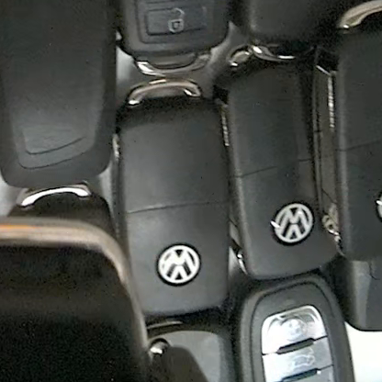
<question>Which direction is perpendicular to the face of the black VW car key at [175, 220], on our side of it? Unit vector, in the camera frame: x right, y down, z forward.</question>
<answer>(0.30, 0.41, -0.86)</answer>
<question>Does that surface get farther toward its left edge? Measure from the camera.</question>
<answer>No.</answer>
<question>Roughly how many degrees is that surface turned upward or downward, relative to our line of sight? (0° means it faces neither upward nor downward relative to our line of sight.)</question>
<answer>Down by 28 degrees.</answer>
